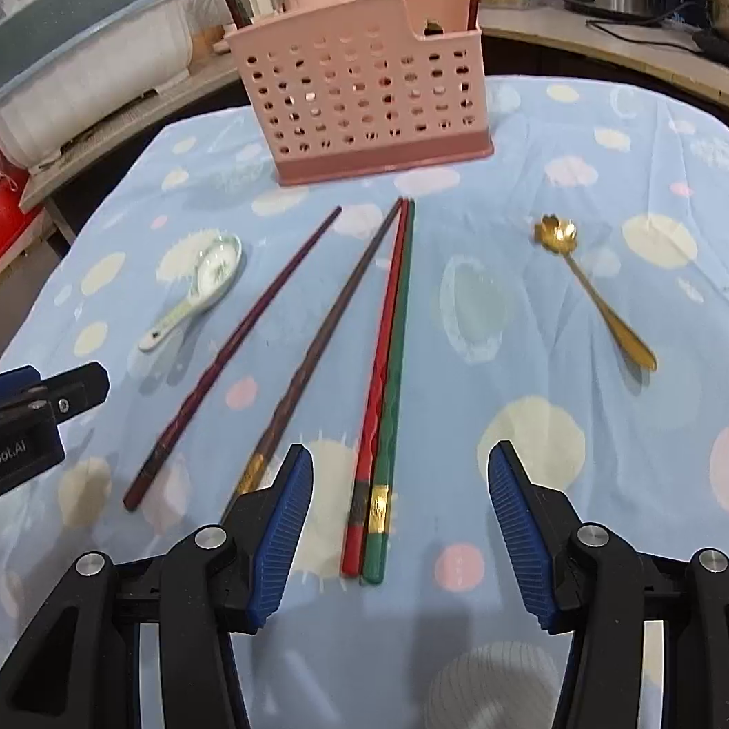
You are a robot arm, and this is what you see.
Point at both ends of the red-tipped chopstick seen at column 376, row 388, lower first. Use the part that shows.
column 349, row 577 and column 406, row 198
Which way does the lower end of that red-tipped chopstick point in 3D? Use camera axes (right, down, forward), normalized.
(-0.14, 0.82, -0.56)
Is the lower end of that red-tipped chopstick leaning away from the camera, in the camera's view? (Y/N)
N
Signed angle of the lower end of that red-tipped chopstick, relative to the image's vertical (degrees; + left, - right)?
9
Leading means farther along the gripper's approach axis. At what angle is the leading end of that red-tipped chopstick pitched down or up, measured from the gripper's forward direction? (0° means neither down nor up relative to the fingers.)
39 degrees up
